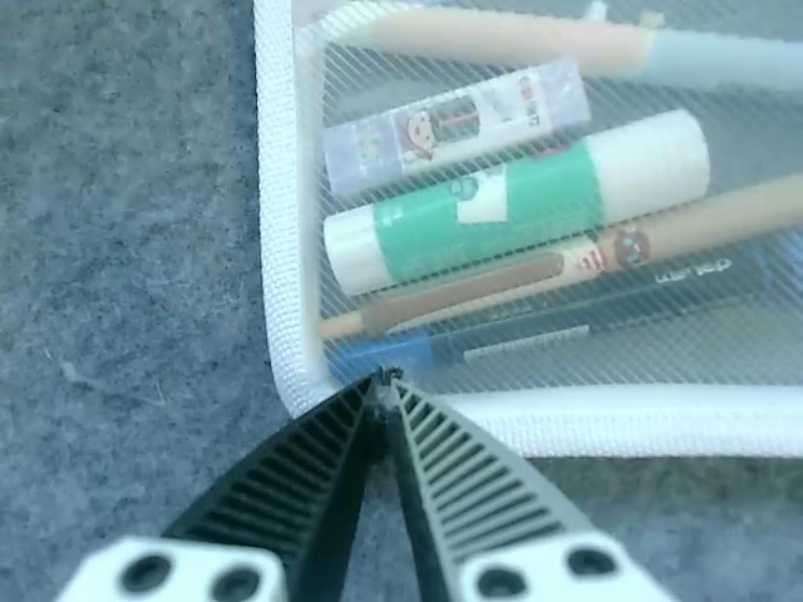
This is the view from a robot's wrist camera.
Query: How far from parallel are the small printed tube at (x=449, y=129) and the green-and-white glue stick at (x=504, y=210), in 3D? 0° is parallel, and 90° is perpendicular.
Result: 2 deg
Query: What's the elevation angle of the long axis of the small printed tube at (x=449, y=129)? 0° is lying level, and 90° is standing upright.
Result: 0 deg
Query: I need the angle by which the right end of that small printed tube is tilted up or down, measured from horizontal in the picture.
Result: 18 deg up
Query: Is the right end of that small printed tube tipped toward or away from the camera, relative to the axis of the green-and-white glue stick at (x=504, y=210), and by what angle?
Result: 1 deg toward the camera
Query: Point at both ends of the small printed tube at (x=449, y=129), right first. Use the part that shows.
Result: (x=584, y=86) and (x=323, y=168)
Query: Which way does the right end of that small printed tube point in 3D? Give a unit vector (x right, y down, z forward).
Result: x=0.95, y=-0.25, z=-0.17
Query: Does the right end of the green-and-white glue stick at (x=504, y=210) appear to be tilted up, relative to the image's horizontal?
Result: Yes
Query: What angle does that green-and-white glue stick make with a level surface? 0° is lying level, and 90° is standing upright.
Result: 1 deg
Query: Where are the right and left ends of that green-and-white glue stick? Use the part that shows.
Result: (x=707, y=149) and (x=330, y=262)
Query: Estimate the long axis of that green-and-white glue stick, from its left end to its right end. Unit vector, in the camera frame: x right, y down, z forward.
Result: x=0.95, y=-0.27, z=-0.15
